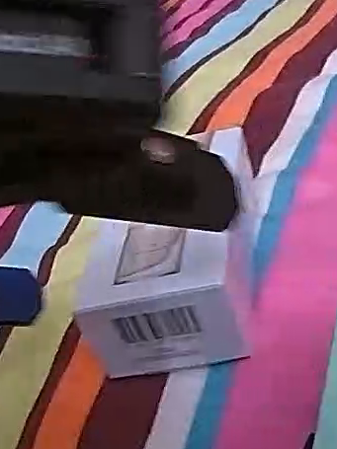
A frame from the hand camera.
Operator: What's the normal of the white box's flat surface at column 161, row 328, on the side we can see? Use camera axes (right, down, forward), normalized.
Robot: x=-0.15, y=0.57, z=-0.80
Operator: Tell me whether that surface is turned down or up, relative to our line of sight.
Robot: down
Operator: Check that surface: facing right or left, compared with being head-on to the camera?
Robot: left
